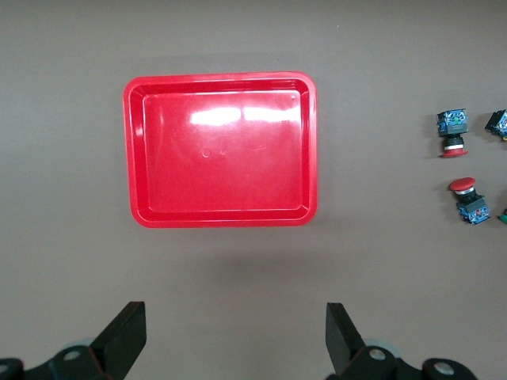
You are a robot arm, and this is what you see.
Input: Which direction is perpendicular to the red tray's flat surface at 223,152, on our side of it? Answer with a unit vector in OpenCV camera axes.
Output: (-0.04, 0.11, -0.99)
